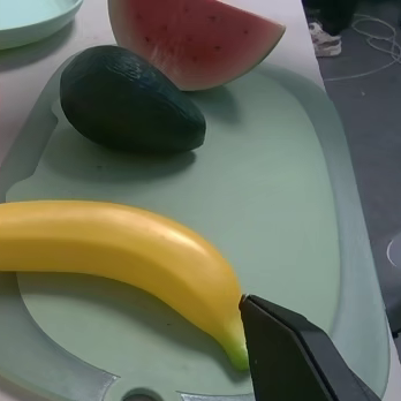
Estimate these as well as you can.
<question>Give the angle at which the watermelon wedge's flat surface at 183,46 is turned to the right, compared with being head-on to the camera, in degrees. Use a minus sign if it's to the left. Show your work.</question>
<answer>Normal (right, down, forward): [-0.25, 0.27, -0.93]
Result: -17</answer>
